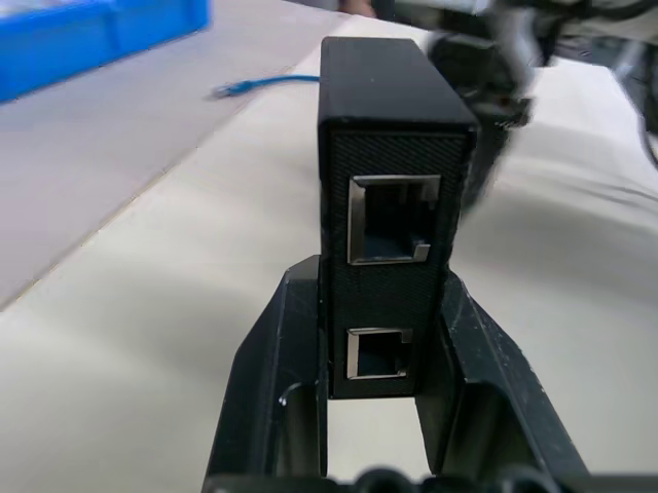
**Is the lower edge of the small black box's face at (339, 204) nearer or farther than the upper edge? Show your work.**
Normal (right, down, forward): (0.04, 0.40, -0.92)
Result: Farther.

